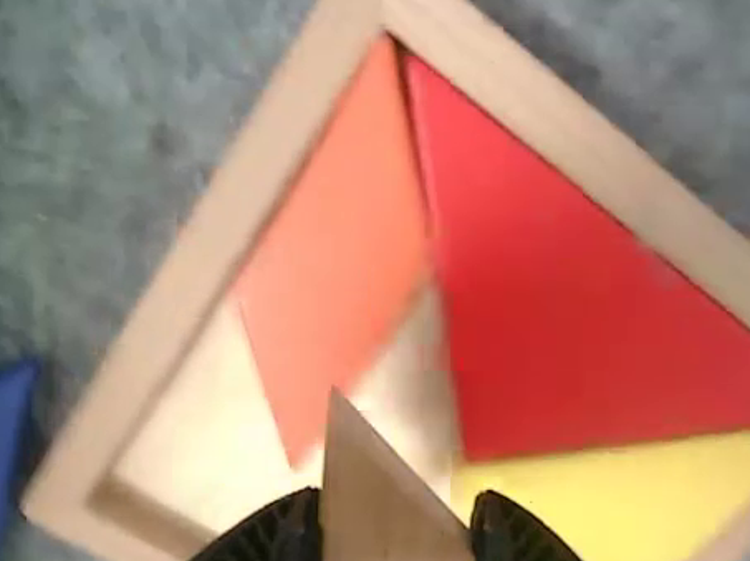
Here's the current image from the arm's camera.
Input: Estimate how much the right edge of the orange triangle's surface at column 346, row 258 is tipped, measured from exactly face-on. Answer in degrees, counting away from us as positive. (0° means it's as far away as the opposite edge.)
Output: -4
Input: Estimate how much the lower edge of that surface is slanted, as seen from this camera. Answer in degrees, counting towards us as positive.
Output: -14
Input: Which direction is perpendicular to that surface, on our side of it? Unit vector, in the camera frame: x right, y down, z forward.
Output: x=-0.03, y=0.28, z=-0.96
